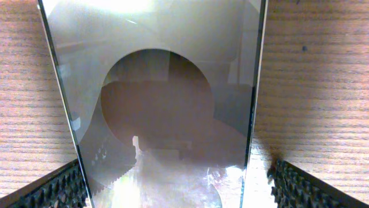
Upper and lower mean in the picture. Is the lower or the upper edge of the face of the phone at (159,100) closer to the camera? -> the upper edge
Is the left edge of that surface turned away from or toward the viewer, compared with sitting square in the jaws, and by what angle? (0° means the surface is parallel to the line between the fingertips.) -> 0 degrees
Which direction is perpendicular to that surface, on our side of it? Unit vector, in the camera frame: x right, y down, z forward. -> (-0.01, 0.36, -0.93)
